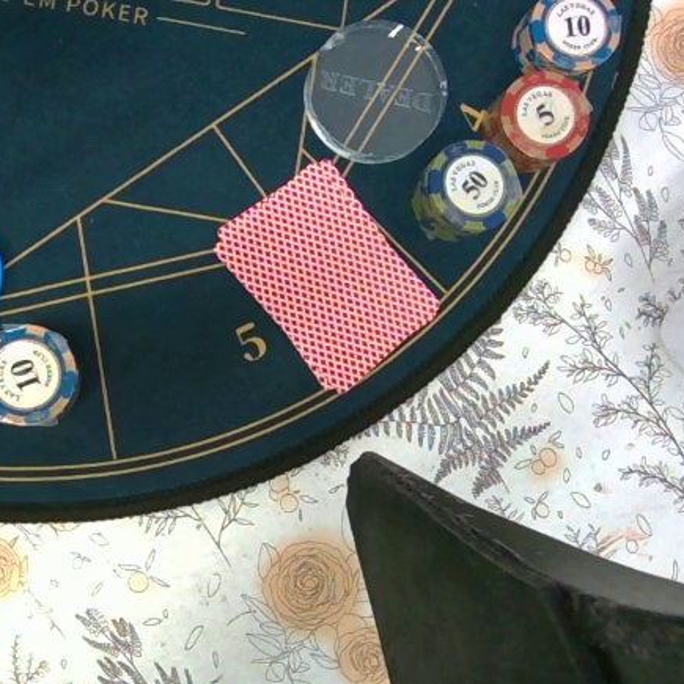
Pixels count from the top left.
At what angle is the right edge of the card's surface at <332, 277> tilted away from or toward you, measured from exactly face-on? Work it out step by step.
Normal (right, down, forward): (0.29, -0.11, -0.95)
Result: Away by 16 deg.
